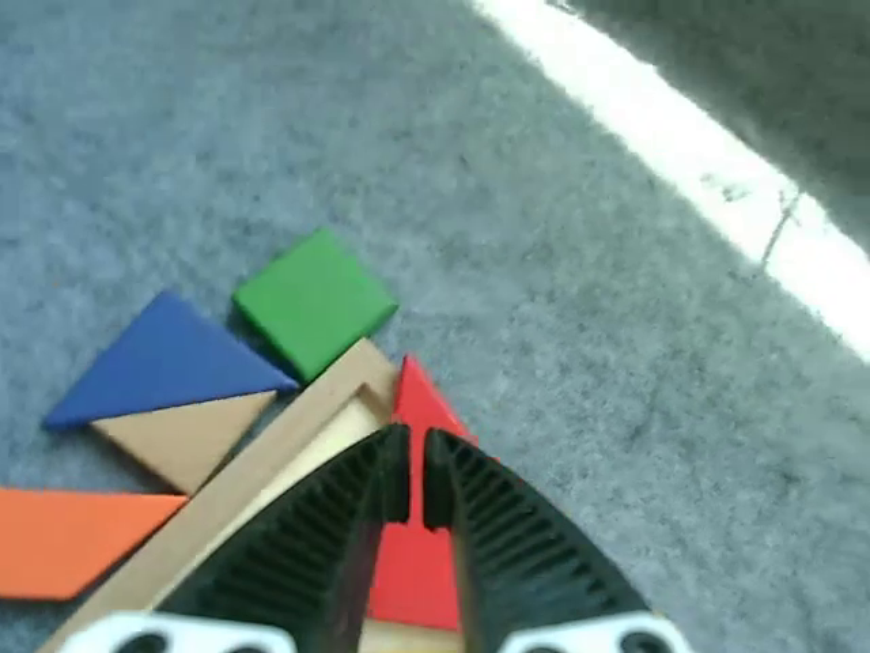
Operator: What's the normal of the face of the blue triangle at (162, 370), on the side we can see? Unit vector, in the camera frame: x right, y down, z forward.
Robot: [0.13, -0.31, -0.94]
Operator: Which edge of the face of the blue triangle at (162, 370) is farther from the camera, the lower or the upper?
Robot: The upper edge
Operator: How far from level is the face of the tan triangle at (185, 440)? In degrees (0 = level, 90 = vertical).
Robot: 1 degree
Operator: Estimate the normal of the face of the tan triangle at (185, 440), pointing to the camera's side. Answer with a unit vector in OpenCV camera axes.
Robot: [0.12, -0.30, -0.95]
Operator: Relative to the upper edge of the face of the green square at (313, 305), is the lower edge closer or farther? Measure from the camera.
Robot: Closer
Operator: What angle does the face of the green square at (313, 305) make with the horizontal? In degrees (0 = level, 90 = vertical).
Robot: 1 degree
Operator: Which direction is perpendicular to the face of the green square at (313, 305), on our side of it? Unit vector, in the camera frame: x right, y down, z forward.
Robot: [0.12, -0.29, -0.95]
